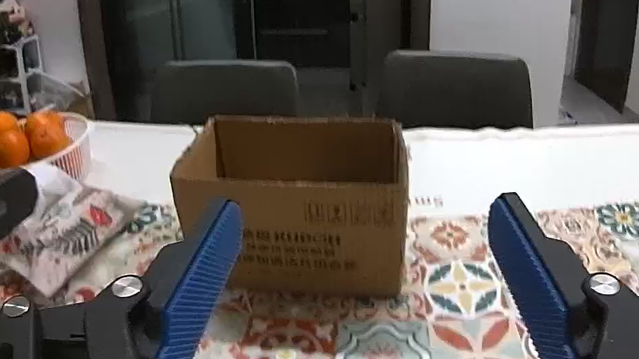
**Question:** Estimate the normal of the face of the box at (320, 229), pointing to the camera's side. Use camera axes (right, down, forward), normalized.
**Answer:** x=-0.13, y=0.54, z=-0.83

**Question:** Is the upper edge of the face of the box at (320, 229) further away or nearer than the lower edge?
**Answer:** nearer

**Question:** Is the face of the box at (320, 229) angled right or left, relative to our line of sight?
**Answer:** left

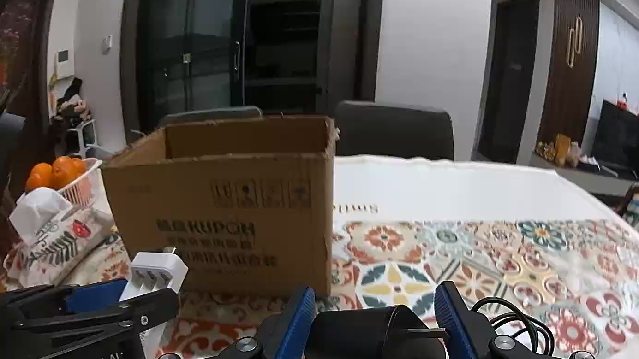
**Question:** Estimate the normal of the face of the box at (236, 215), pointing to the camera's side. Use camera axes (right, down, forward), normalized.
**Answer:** x=-0.07, y=0.41, z=-0.91

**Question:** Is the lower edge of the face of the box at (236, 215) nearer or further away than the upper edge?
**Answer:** further away

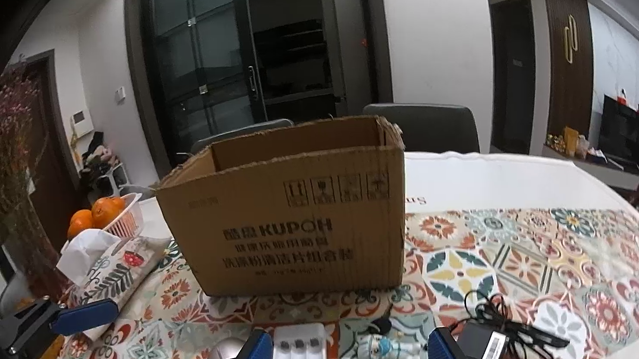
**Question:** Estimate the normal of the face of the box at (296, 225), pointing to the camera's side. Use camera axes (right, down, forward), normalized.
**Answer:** x=-0.10, y=0.41, z=-0.91

